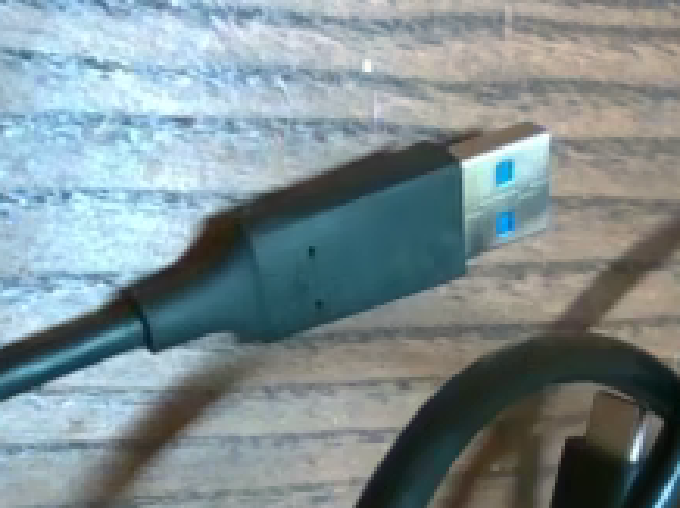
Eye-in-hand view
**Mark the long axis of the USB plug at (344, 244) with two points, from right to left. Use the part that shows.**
(557, 166) and (140, 320)

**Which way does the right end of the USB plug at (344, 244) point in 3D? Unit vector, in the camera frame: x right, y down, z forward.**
x=0.89, y=-0.32, z=0.33

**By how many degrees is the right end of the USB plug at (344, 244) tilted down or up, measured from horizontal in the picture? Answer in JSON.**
{"direction": "up", "degrees": 20}

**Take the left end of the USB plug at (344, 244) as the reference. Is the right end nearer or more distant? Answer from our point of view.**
more distant

